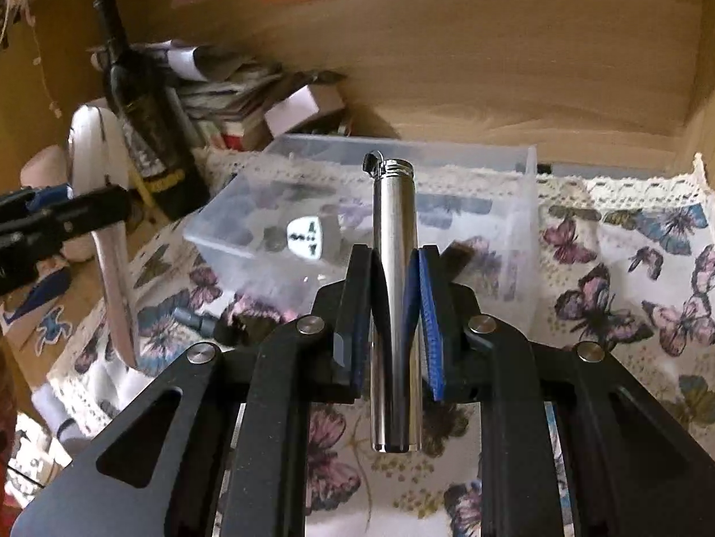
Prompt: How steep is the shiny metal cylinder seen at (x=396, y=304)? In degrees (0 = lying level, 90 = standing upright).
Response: 19 degrees

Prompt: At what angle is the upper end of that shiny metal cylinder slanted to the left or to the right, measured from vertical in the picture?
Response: left by 1 degree

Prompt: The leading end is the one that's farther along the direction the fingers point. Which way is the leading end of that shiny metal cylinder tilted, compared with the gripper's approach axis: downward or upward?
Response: up

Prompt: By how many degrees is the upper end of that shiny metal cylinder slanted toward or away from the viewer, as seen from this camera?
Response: away by 18 degrees

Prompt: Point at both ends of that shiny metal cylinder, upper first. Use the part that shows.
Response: (x=393, y=152) and (x=398, y=452)

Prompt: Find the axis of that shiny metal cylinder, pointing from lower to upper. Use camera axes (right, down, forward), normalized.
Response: [0.03, -0.94, 0.35]

